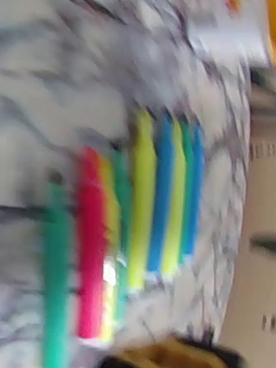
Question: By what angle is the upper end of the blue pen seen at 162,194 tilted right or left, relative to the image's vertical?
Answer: right by 5 degrees

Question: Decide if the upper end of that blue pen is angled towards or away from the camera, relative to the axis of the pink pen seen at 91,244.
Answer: away

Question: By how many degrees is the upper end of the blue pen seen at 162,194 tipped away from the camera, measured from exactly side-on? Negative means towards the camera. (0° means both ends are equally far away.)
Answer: 0

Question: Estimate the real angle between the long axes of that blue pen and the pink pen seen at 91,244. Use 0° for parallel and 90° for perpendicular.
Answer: 19 degrees

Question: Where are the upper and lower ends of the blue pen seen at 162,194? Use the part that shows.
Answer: 167,114 and 153,272

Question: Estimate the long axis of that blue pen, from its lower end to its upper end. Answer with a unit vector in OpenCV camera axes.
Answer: [0.08, -1.00, 0.02]

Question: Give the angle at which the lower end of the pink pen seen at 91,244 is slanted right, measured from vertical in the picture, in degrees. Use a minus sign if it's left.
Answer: 1

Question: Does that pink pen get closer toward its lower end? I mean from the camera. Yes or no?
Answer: no

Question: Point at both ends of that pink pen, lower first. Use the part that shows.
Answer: 89,339 and 86,148

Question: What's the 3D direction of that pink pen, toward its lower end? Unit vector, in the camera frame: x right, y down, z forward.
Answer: [0.05, 0.96, 0.28]

